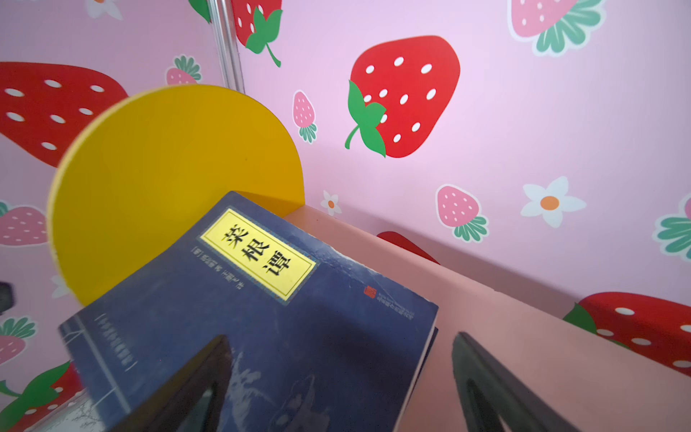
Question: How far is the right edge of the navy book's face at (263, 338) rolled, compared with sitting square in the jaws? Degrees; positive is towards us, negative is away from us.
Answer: 3

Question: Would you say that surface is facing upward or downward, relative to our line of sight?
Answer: upward

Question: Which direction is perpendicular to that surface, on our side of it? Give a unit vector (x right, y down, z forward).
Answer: (-0.04, -0.73, -0.68)

